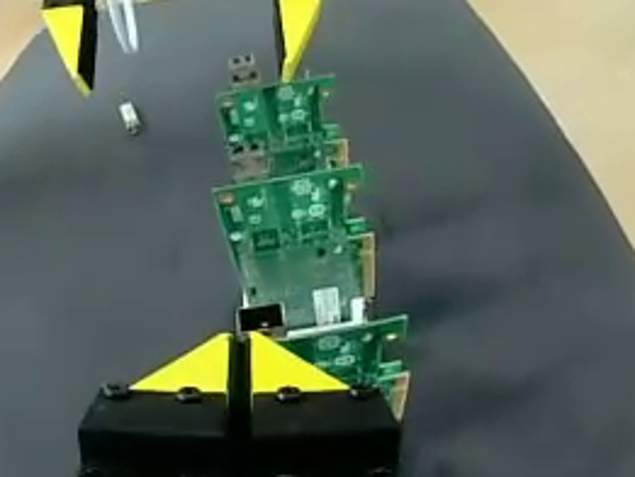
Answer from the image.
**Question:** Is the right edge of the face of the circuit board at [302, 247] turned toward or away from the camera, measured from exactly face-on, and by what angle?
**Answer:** 11 deg away from the camera

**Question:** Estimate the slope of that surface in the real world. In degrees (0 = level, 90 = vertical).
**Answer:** 90 deg

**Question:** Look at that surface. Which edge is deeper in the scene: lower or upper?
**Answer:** The lower edge

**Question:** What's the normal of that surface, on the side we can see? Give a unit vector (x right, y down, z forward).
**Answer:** (0.15, 0.74, -0.66)

